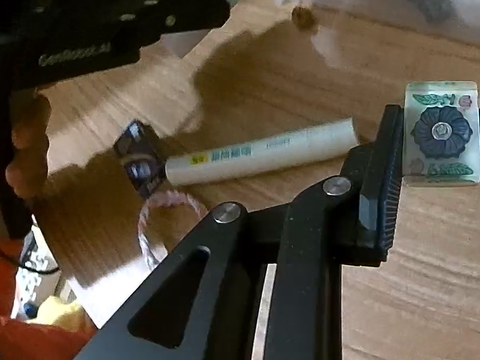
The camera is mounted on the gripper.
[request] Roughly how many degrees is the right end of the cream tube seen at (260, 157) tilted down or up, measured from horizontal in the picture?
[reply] Up by 12 degrees
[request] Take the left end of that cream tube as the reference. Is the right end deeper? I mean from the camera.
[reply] No
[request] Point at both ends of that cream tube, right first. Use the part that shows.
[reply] (356, 133) and (165, 175)
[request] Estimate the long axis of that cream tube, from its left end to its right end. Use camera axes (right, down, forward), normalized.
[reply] x=0.88, y=-0.20, z=-0.44
